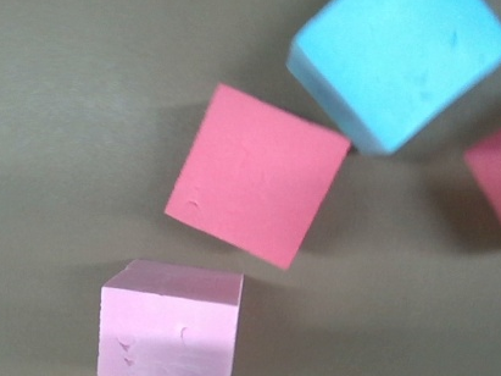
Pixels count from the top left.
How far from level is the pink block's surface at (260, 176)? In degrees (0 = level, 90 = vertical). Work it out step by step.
Normal (right, down, forward): x=-0.02, y=0.07, z=-1.00
Up: x=-0.02, y=0.07, z=-1.00
Result: 0°

